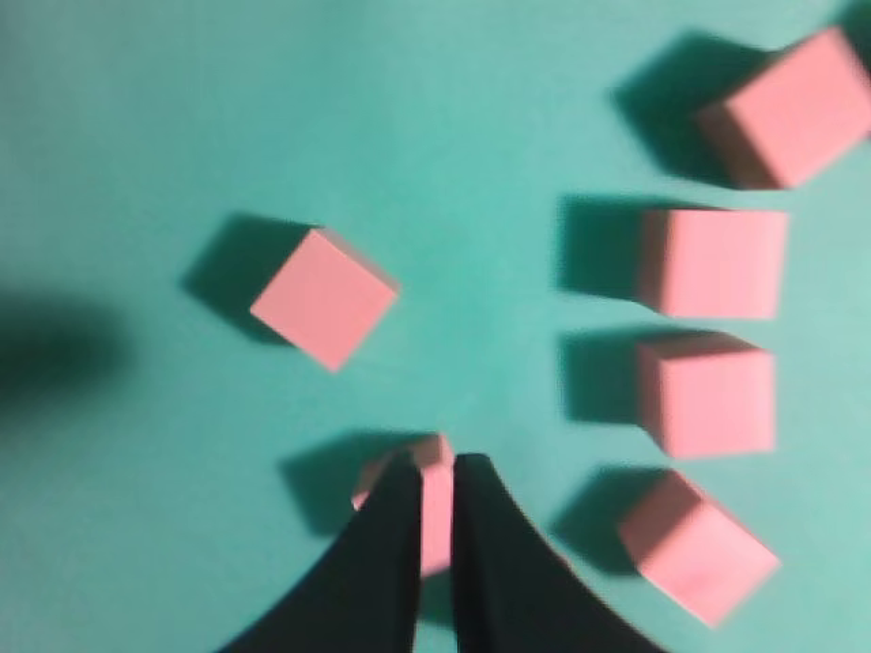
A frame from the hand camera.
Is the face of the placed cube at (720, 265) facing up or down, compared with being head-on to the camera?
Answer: down
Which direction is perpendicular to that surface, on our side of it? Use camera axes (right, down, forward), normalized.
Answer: (-0.02, 0.23, -0.97)
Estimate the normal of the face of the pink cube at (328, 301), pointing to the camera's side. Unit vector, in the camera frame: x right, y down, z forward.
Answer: (0.02, 0.16, -0.99)
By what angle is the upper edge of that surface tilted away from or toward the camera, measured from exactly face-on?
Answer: toward the camera by 7°
